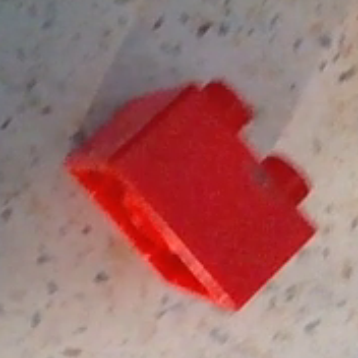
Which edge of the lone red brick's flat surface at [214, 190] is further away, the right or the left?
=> the right edge
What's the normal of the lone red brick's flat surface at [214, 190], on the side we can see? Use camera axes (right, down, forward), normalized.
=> (0.34, -0.06, -0.94)
